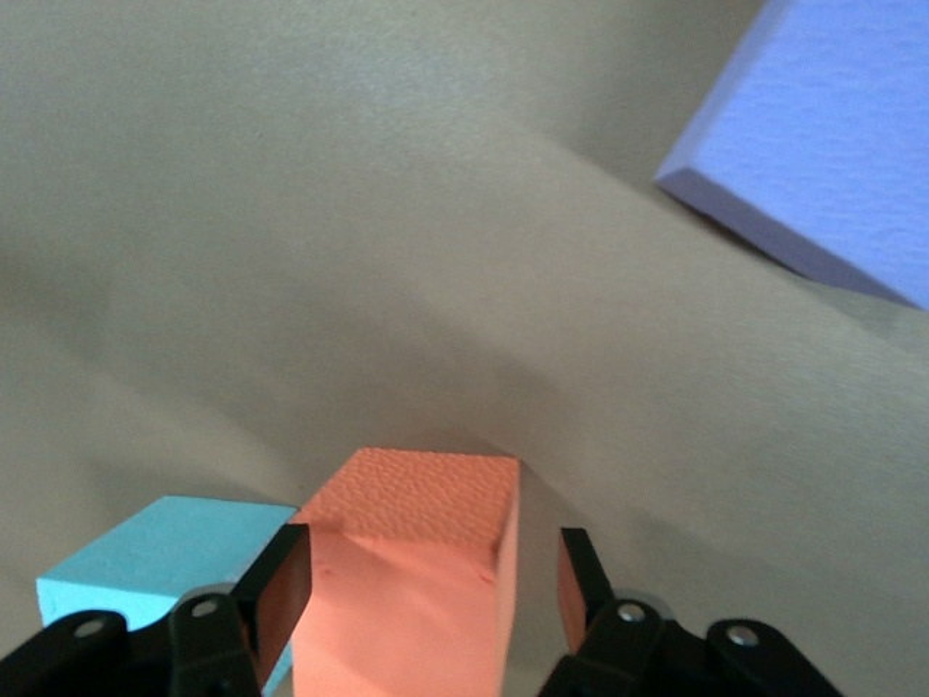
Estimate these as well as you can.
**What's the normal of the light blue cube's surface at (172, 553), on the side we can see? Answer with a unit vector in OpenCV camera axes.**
(-0.01, -0.98, -0.21)

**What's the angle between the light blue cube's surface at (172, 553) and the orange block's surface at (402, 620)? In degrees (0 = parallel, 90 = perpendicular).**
88 degrees

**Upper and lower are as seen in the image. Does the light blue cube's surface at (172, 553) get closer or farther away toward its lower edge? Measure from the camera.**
closer

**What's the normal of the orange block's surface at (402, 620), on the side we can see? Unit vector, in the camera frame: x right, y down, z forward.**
(-0.20, 0.18, -0.96)

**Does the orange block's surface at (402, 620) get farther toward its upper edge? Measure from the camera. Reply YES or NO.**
NO

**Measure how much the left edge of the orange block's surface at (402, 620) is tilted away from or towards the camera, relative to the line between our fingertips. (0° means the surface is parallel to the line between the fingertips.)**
away from the camera by 11 degrees

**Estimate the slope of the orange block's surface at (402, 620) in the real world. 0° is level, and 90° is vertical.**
1 degree

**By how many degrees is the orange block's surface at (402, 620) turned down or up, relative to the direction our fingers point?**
down by 6 degrees

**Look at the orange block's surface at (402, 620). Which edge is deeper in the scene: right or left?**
the left edge

